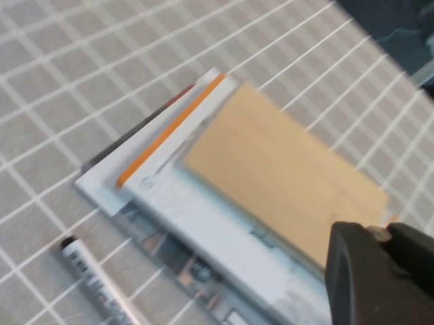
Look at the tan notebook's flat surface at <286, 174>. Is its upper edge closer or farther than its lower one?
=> farther
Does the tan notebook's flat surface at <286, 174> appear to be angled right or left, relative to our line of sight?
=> right
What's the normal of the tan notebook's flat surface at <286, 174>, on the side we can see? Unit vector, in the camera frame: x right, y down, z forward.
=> [0.38, -0.45, -0.81]
